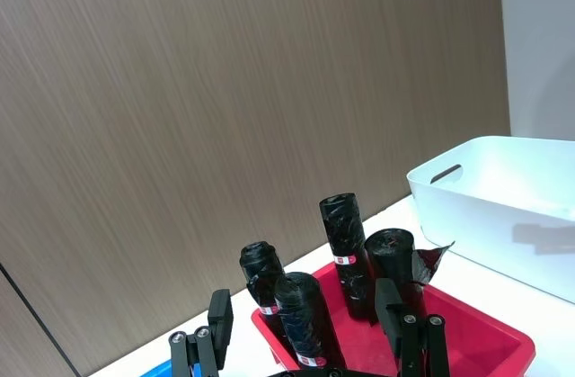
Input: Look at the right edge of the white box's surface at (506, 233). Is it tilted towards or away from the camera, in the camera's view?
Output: towards
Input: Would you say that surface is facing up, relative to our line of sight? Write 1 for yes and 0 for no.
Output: 0
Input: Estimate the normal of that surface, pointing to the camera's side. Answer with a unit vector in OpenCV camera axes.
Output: [-0.83, 0.46, -0.30]
